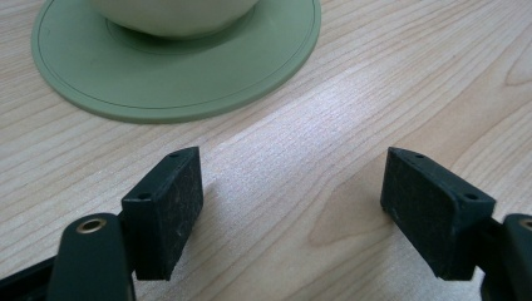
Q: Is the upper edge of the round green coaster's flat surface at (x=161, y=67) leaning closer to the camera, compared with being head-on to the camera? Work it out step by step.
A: Normal (right, down, forward): x=0.00, y=-0.48, z=-0.88
Result: No
